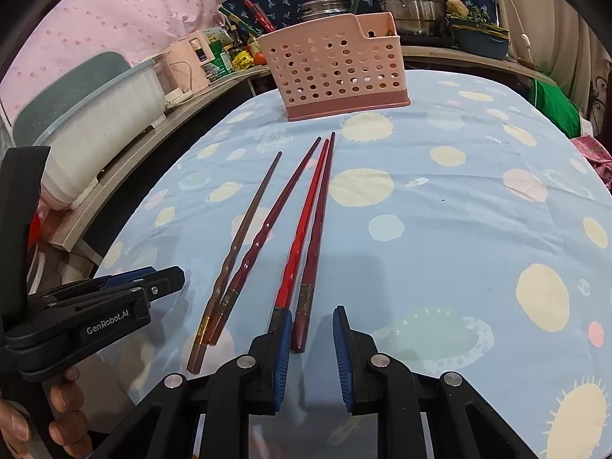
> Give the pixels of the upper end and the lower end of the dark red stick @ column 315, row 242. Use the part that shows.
column 333, row 132 and column 296, row 352
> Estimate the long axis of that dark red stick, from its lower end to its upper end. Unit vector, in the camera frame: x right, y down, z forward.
x=0.15, y=-0.74, z=0.66
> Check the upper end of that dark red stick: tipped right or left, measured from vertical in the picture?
right
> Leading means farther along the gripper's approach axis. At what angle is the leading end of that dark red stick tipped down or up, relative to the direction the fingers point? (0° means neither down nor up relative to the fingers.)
up by 40 degrees
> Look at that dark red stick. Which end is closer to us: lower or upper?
the lower end
